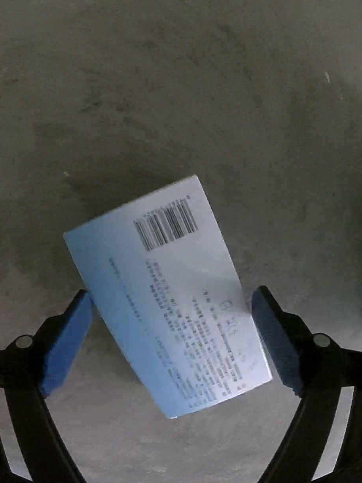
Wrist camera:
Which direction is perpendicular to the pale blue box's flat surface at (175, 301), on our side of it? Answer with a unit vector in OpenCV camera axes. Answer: (0.03, 0.10, -0.99)
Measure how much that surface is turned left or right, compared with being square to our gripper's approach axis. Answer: left by 1 degree
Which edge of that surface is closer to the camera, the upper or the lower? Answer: the upper edge
